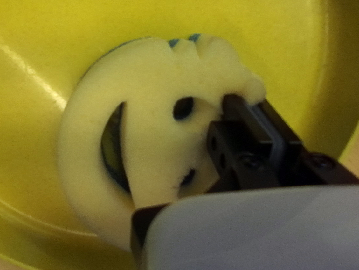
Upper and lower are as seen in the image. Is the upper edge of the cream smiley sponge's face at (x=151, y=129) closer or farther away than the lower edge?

closer

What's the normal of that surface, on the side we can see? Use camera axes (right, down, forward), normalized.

x=0.09, y=0.27, z=-0.96

